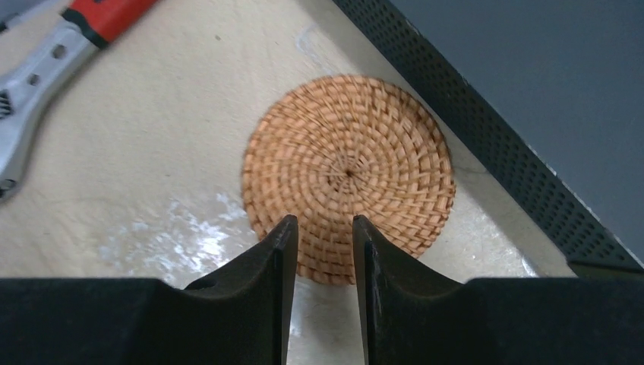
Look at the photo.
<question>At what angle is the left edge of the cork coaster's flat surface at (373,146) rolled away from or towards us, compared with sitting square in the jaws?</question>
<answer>away from us by 4 degrees</answer>
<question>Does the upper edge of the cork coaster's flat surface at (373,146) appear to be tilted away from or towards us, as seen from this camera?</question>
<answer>away from us</answer>
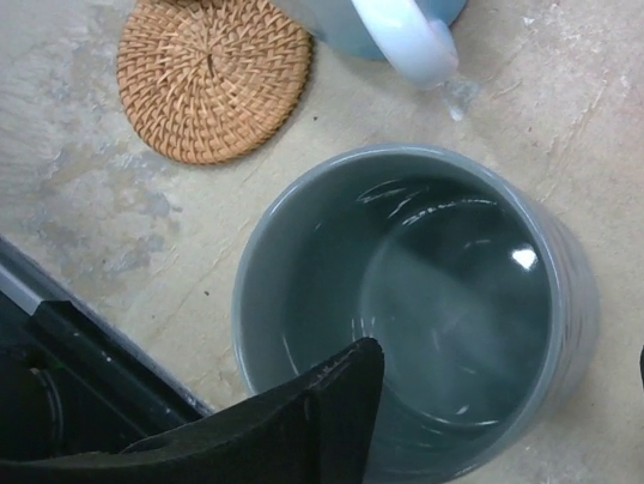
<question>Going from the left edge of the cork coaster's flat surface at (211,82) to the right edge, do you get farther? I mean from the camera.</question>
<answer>no</answer>
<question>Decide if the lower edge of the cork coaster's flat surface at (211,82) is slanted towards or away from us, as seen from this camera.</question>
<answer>towards us</answer>
